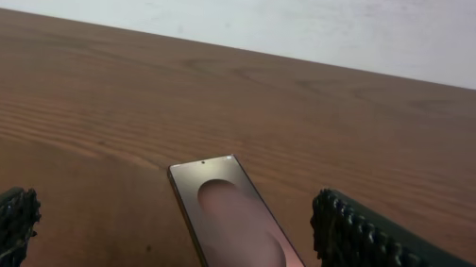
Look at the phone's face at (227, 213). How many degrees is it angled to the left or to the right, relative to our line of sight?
14° right
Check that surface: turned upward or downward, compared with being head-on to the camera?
up
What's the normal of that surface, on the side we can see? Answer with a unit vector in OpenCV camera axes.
(0.21, -0.75, -0.63)
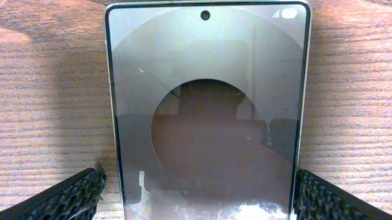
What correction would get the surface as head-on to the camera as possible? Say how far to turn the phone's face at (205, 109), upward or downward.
turn it 12° up
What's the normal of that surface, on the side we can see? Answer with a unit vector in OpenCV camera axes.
(-0.02, 0.21, -0.98)
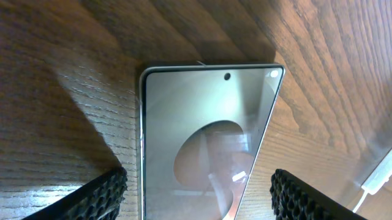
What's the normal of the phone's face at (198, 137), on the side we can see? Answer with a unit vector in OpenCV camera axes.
(0.45, 0.46, -0.76)
